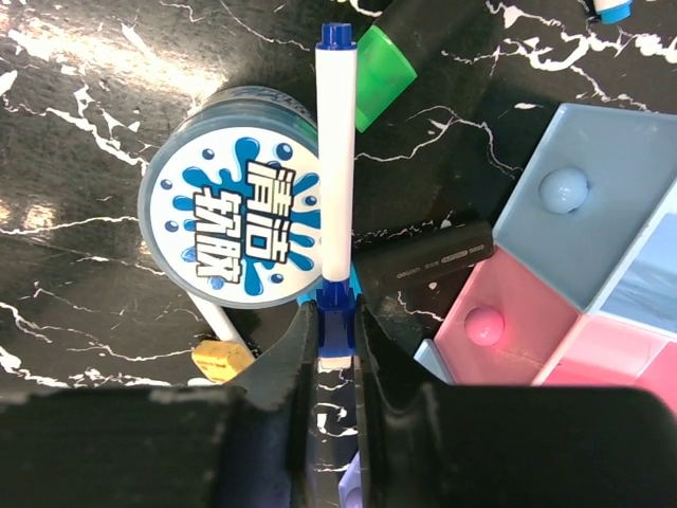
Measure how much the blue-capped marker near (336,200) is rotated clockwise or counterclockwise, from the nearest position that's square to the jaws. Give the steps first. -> Ends: upper (335,23); lower (337,361)
Axis, lower to upper (right, down, forward): [0.00, -0.85, -0.53]
Fingers: [0.00, -0.76, 0.65]
Result: 1 degree clockwise
